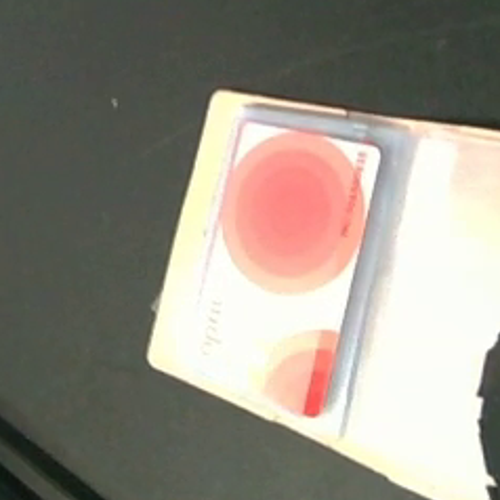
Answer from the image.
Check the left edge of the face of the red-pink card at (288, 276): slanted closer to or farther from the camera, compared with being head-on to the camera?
farther from the camera

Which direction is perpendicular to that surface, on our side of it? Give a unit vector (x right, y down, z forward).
(-0.59, -0.08, -0.80)

